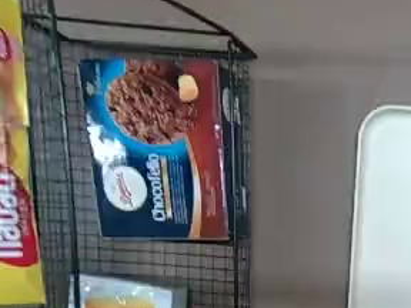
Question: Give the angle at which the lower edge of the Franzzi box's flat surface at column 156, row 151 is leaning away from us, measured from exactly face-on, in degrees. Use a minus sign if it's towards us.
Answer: -4

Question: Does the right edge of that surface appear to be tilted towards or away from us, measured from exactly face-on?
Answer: towards

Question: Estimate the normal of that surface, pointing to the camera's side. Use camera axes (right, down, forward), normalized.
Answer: x=-0.40, y=-0.07, z=-0.92

